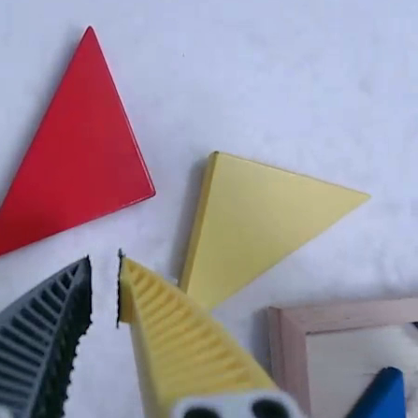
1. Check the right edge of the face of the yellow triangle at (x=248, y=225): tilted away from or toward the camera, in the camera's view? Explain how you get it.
Normal (right, down, forward): [0.37, -0.05, -0.93]
Result: Away
